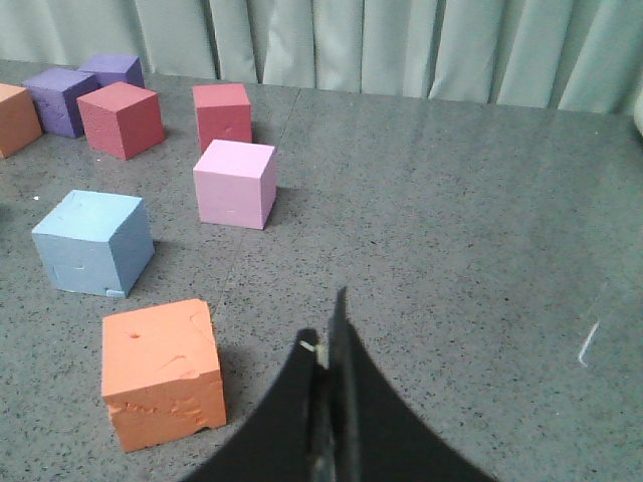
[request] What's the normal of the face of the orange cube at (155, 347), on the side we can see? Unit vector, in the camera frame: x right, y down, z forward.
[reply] (0.06, -0.77, -0.63)
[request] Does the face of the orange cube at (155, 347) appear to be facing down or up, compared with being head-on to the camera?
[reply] Up
